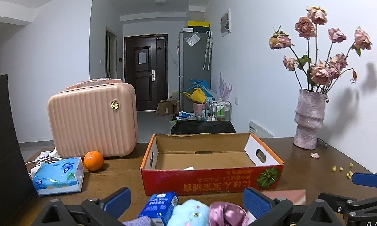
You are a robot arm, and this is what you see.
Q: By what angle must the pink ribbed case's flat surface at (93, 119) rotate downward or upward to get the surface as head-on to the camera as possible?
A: Turn it up by 15 degrees.
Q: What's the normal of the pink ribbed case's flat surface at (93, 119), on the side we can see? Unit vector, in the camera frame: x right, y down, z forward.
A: x=0.16, y=0.21, z=-0.96
